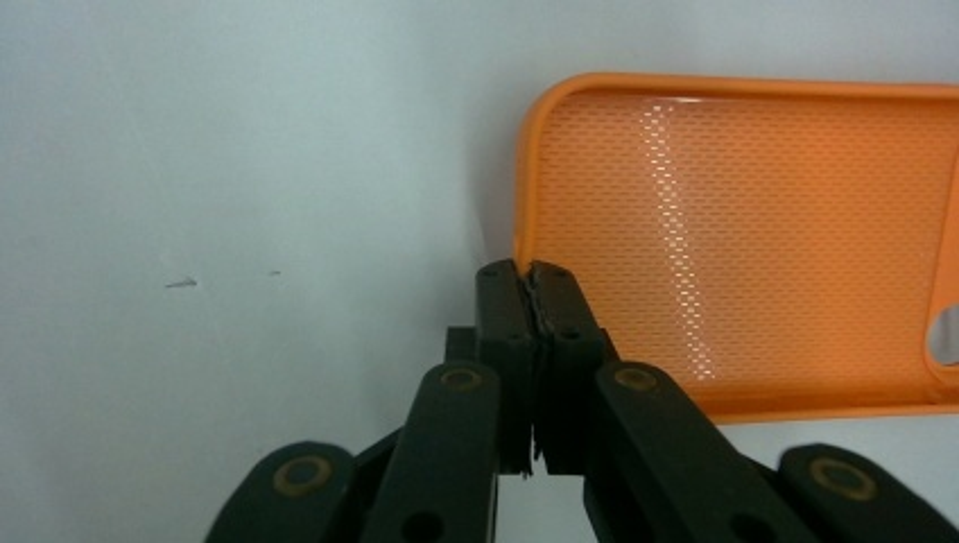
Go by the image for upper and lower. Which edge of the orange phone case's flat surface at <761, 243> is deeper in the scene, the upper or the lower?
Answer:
Lower.
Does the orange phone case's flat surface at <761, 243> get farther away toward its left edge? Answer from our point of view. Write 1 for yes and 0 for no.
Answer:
0
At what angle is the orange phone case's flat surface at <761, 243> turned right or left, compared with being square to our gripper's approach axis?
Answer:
6° right.
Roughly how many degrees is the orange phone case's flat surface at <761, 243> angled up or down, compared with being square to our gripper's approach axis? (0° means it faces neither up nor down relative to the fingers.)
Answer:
2° up.
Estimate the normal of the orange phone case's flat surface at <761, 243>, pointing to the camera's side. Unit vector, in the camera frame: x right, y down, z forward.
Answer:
[0.12, 0.27, -0.96]
